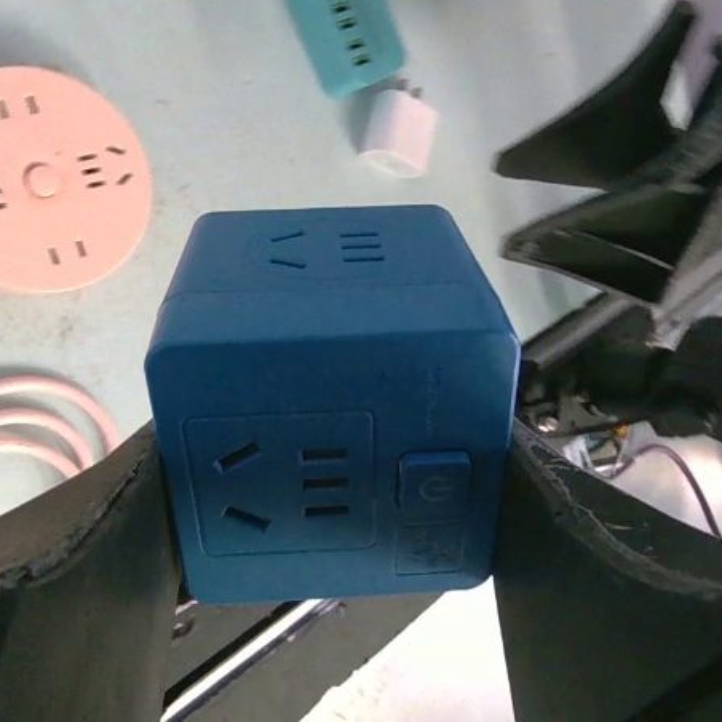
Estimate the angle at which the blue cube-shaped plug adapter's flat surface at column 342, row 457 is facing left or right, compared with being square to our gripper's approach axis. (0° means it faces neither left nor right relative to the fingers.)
4° right
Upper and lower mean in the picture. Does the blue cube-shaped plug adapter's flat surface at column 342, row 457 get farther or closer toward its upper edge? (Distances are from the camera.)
closer
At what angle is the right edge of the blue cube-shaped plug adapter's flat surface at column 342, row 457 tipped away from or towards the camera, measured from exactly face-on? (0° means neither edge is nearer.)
3° away
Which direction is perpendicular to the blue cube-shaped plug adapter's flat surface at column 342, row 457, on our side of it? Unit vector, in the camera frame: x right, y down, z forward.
x=0.07, y=0.46, z=-0.89
